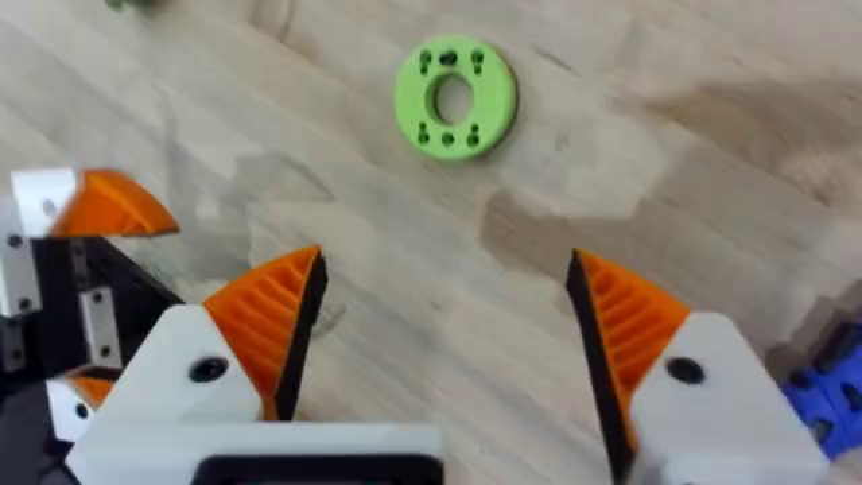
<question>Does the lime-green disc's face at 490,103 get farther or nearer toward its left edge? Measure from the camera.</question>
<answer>Farther.</answer>
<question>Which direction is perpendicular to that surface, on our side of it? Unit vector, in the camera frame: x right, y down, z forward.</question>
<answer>x=-0.35, y=0.19, z=-0.92</answer>
